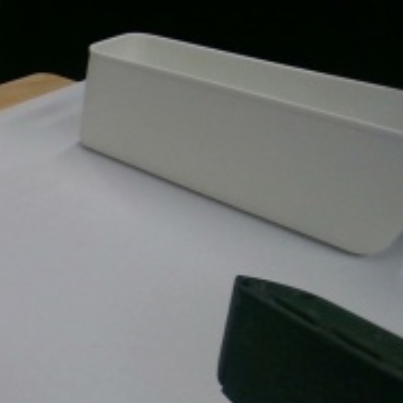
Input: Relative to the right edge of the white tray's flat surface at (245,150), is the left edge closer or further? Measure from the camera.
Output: further
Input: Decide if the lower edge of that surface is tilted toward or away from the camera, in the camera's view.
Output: away
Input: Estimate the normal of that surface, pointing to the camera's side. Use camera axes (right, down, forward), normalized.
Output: (-0.39, 0.39, -0.83)
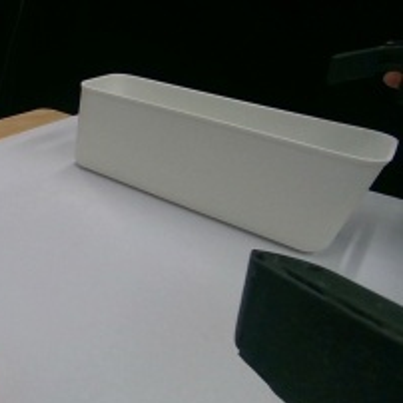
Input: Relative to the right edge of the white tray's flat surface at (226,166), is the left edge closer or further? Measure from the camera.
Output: further
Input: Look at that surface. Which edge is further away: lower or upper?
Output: lower
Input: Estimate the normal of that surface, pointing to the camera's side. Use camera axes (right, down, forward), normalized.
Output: (-0.36, 0.35, -0.87)
